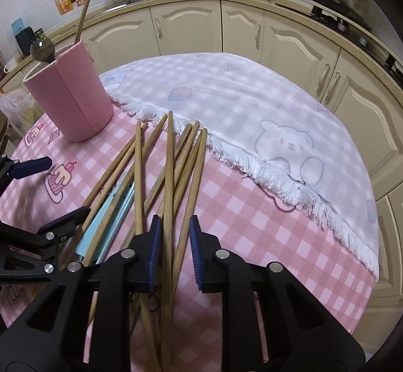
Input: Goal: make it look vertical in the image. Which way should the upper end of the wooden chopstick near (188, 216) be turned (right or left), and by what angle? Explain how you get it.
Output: Ends: upper (205, 128); lower (167, 302)
Result: Turn it 12° left.
